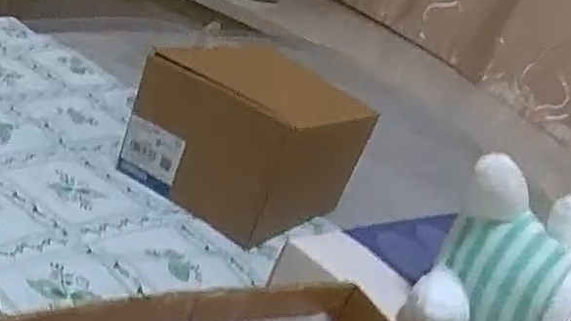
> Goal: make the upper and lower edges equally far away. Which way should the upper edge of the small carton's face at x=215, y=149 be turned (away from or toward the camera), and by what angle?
turn it away from the camera by 7°
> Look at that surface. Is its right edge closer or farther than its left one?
closer
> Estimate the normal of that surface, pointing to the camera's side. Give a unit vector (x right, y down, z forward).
[-0.43, 0.11, -0.90]
